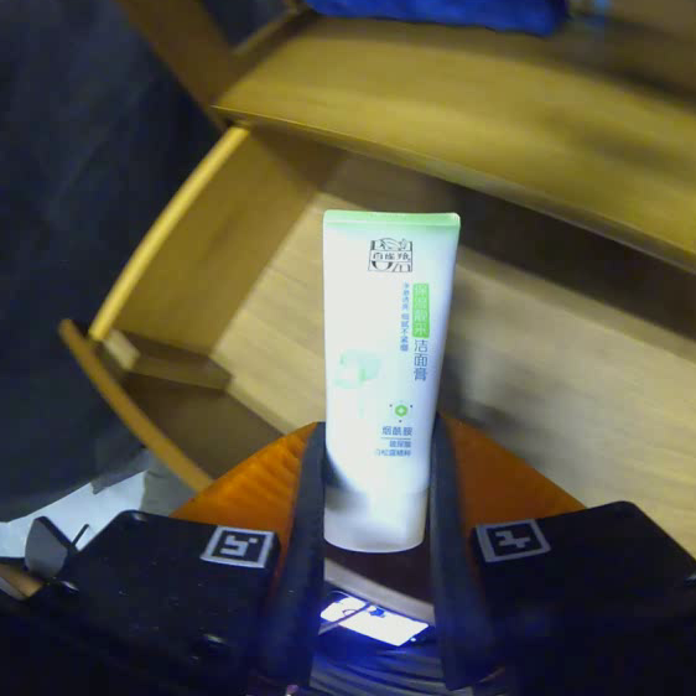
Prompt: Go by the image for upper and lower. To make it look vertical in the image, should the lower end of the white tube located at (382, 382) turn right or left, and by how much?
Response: turn it 3 degrees right

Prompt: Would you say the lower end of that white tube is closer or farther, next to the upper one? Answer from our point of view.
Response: farther

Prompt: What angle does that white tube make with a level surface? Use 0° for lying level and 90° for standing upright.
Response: 19 degrees

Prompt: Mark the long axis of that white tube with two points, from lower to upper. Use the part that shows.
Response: (372, 551) and (391, 210)

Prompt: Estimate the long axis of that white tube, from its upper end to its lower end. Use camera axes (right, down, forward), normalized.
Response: [-0.03, 0.97, 0.23]

